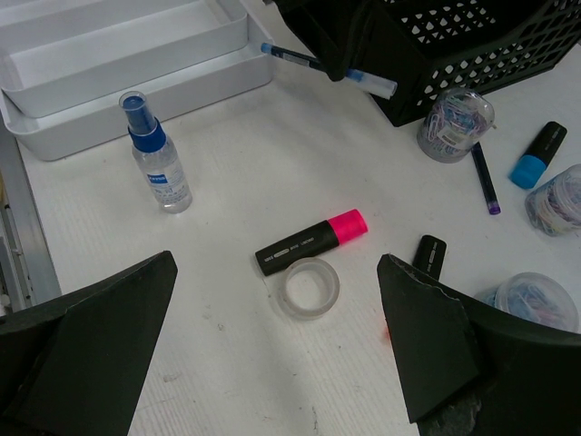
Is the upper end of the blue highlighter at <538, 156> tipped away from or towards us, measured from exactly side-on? away
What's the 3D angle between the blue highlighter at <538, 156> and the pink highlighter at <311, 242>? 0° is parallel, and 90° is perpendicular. 24°
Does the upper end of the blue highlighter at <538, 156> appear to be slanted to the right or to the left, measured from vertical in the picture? right
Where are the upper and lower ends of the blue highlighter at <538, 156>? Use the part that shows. <560, 123> and <518, 186>
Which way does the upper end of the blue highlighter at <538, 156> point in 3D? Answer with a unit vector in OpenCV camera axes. [0.66, -0.65, 0.38]
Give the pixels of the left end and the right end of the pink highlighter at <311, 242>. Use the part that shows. <258, 264> and <363, 219>
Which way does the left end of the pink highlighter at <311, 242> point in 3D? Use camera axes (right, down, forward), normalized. [-0.90, 0.37, -0.22]
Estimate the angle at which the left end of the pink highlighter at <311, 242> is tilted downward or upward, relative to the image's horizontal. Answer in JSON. {"direction": "down", "degrees": 23}
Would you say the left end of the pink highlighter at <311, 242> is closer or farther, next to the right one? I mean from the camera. closer
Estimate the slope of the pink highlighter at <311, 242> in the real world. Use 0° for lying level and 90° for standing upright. 2°
